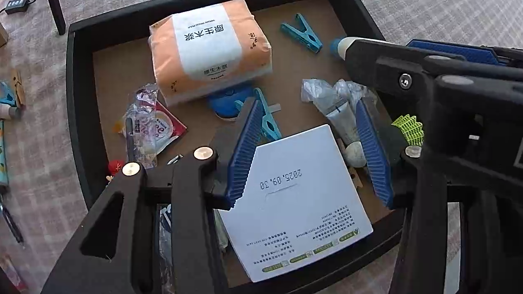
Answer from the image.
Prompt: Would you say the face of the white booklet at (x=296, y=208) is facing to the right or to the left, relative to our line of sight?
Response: right

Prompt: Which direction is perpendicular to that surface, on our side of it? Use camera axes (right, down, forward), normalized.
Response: x=0.09, y=-0.10, z=-0.99

